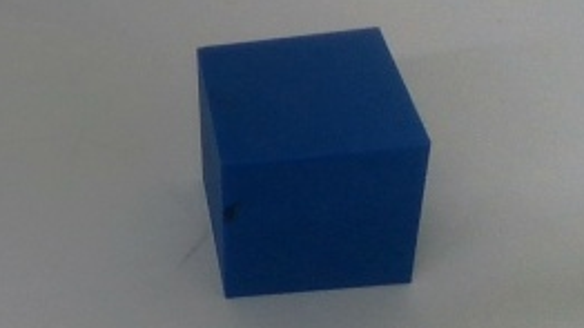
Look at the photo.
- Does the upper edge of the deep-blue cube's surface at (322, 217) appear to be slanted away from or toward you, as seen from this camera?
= Toward
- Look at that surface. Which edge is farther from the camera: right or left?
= Right
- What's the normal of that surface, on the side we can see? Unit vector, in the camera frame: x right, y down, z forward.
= (0.16, 0.67, -0.72)
